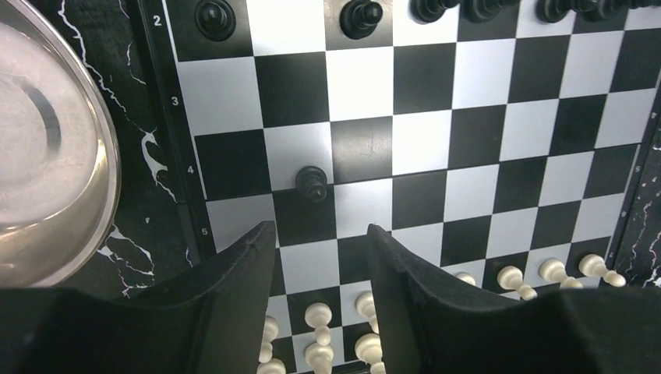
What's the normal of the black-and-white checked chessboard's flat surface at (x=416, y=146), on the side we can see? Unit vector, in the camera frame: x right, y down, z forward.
(0.20, 0.36, -0.91)

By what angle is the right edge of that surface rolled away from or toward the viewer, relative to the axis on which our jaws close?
11° away from the viewer

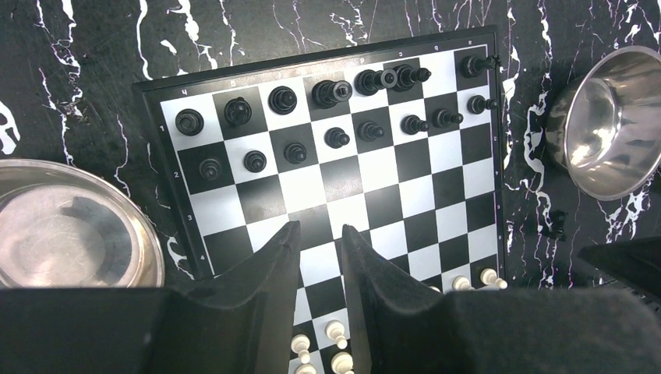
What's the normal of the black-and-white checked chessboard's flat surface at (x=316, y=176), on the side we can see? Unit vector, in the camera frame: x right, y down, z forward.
(0.30, 0.20, -0.93)

